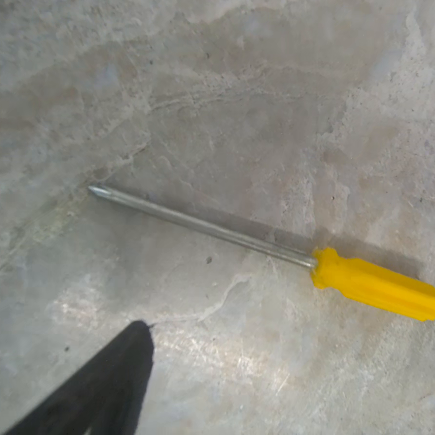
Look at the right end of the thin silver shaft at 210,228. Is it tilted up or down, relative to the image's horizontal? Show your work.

Ends: right 316,264; left 88,187
Result: Down

